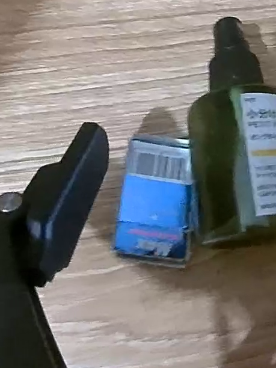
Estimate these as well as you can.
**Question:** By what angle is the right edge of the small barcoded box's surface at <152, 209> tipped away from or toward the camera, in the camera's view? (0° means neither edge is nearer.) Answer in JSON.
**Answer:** {"direction": "toward", "degrees": 2}

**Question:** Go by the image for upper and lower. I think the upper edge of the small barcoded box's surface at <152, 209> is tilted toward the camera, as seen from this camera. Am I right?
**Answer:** No

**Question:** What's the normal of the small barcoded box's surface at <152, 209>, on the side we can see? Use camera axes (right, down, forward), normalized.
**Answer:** x=-0.07, y=-0.28, z=-0.96

